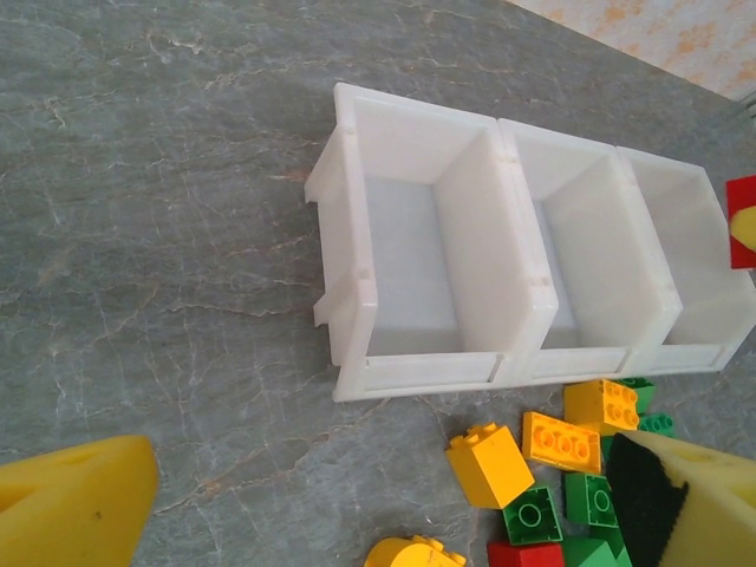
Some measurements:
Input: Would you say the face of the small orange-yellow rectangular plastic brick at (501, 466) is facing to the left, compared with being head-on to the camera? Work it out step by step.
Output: Normal (right, down, forward): x=0.38, y=-0.37, z=-0.84
Result: no
